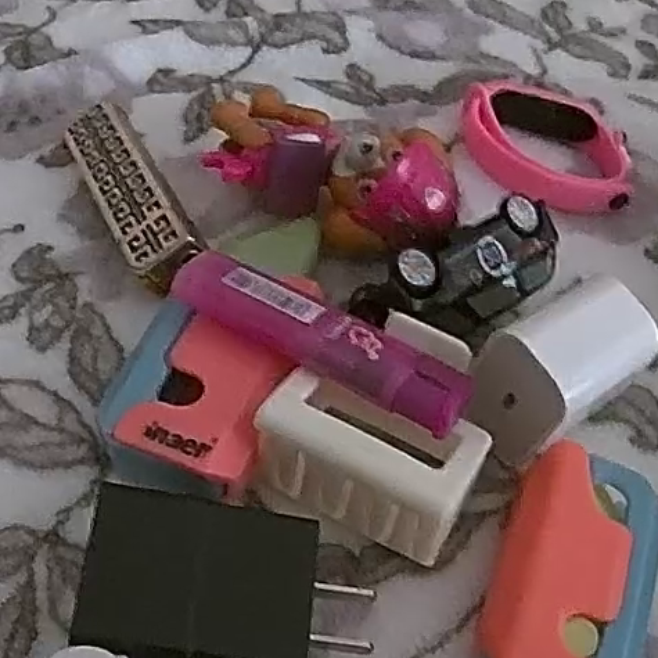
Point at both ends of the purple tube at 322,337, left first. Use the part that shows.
179,268 and 462,412
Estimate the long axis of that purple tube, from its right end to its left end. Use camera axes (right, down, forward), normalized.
[-0.85, -0.43, 0.31]
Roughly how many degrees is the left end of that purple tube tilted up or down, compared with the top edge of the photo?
27° up
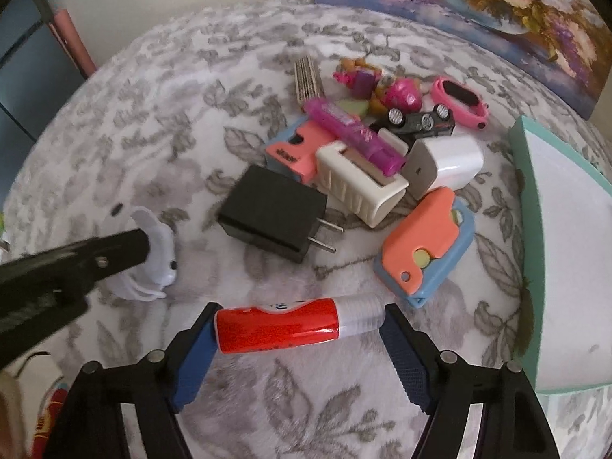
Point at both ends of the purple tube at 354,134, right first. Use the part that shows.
399,171 and 306,100
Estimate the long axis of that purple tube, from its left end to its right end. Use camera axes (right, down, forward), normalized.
[0.58, 0.71, -0.41]
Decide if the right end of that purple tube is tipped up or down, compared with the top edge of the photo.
Down
